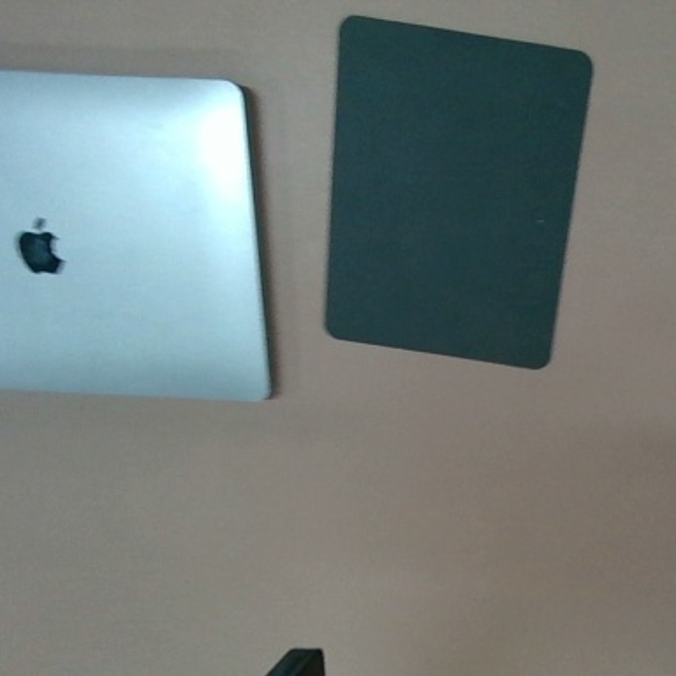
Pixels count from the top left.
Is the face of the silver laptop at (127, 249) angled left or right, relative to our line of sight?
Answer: left
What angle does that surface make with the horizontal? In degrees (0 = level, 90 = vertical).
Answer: 1°
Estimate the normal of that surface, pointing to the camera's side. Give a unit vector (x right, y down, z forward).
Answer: x=-0.35, y=0.19, z=-0.92
